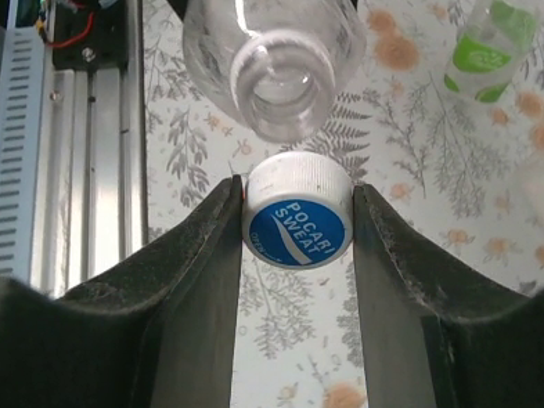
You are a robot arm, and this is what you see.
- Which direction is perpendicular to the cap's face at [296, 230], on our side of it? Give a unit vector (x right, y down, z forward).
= x=-0.03, y=0.64, z=-0.77
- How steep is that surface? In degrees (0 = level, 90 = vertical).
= 61°.
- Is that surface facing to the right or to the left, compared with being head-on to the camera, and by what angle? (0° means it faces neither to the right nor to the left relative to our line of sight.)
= 0°.
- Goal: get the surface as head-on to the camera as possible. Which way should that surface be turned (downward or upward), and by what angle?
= Turn it upward by 42°.
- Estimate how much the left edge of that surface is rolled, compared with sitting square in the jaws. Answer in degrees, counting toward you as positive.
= 1
